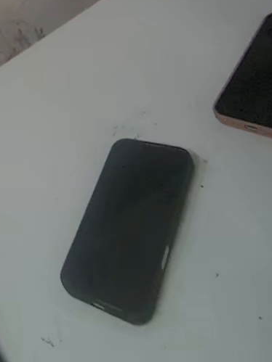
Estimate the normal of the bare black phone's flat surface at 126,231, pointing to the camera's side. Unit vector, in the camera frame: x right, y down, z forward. [-0.26, -0.62, -0.74]
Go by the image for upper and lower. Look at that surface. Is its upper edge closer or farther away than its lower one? farther away
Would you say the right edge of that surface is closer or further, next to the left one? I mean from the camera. closer
